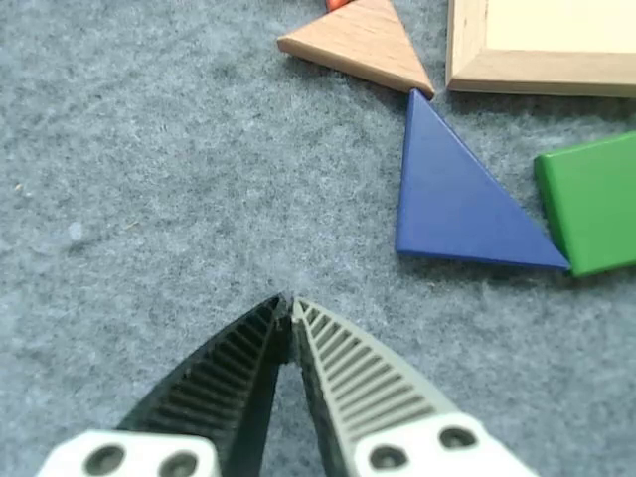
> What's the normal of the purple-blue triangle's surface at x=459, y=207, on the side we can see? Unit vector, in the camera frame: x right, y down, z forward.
[-0.07, -0.09, -0.99]
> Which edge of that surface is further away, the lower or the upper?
Upper
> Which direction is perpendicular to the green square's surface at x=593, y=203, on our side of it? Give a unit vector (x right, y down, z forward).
[-0.12, -0.07, -0.99]
